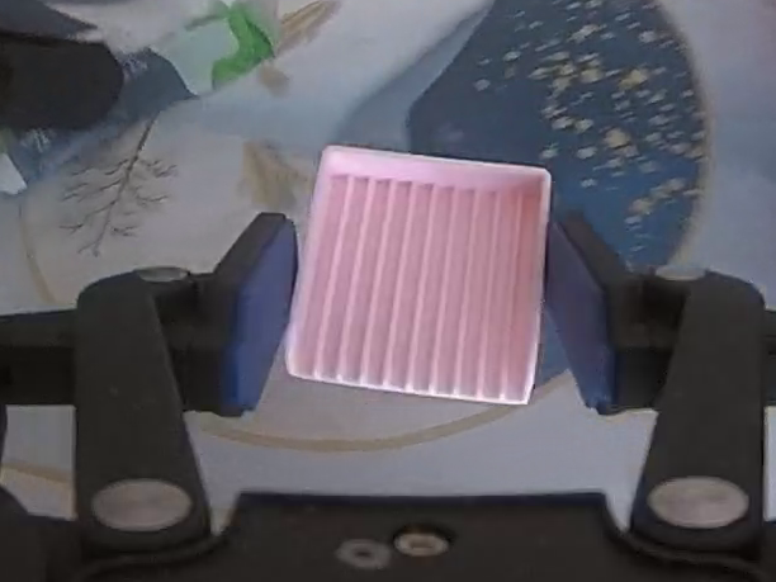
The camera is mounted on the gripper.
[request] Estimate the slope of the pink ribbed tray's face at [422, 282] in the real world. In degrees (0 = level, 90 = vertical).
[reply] 13 deg
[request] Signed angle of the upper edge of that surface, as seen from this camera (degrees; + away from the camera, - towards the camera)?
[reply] 16
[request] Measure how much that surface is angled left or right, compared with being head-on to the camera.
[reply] 2 deg left
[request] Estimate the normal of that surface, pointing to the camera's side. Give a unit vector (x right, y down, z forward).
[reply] x=-0.07, y=-0.27, z=-0.96
